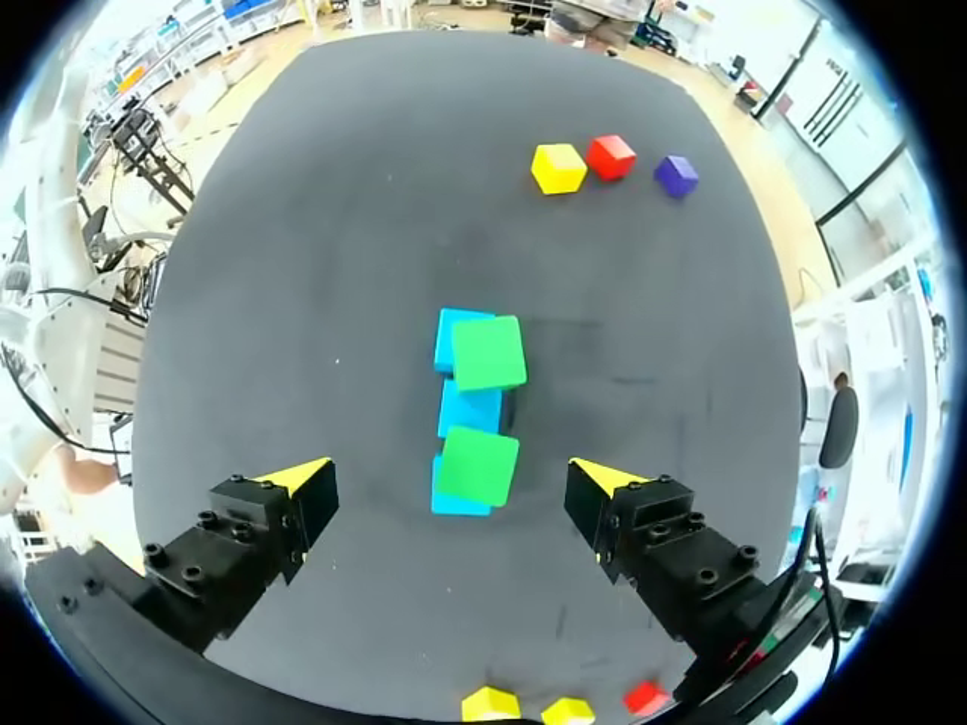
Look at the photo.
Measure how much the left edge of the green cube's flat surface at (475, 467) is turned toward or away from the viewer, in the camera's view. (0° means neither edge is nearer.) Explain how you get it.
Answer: Normal (right, down, forward): x=0.11, y=-0.18, z=-0.98
Result: 5° toward the viewer
